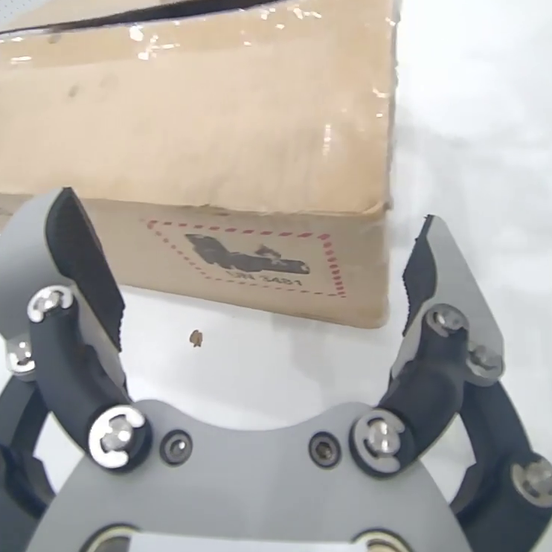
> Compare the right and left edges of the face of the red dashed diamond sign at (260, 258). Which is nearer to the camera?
the right edge
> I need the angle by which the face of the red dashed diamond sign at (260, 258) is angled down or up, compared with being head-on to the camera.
69 degrees down
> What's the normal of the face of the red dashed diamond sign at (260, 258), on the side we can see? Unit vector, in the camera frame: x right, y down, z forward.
x=-0.20, y=0.93, z=-0.32
